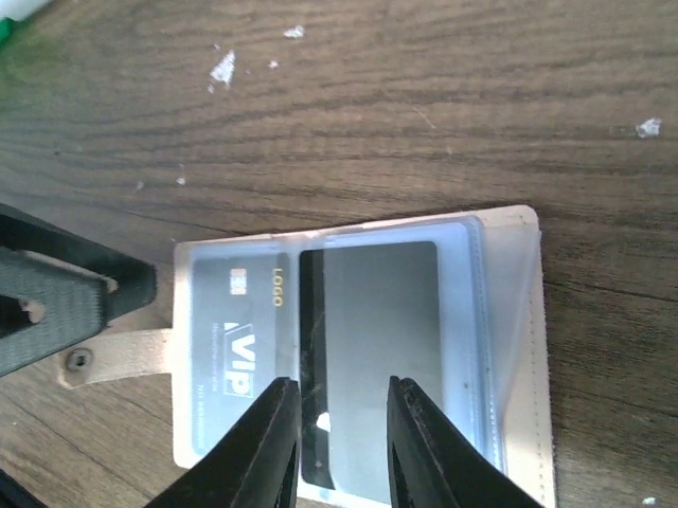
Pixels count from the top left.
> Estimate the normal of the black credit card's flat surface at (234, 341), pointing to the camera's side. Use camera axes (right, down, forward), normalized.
x=-0.49, y=-0.08, z=-0.87
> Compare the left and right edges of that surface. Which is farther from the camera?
Left.
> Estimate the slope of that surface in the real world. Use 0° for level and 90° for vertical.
1 degree.
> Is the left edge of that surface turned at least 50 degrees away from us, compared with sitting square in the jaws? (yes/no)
No.
